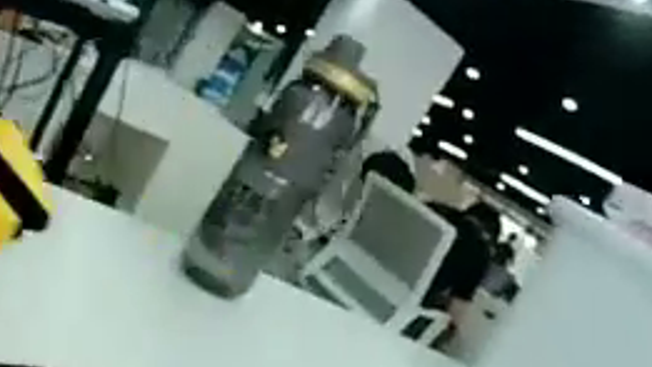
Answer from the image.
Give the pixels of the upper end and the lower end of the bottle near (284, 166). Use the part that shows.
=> (366, 48) and (201, 286)
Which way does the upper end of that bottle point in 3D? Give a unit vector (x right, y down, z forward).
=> [0.58, -0.82, 0.04]
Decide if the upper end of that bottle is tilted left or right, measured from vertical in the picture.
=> right
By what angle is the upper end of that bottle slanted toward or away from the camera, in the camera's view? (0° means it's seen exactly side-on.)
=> away from the camera by 1 deg
